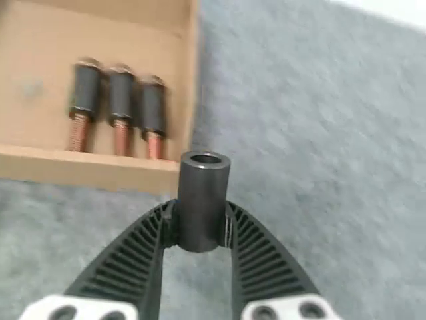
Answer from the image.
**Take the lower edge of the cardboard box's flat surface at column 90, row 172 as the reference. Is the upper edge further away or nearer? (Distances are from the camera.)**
Nearer.

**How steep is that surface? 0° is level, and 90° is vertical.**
87 degrees.

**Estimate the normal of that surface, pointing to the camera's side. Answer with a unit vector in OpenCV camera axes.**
[-0.02, 0.89, -0.46]

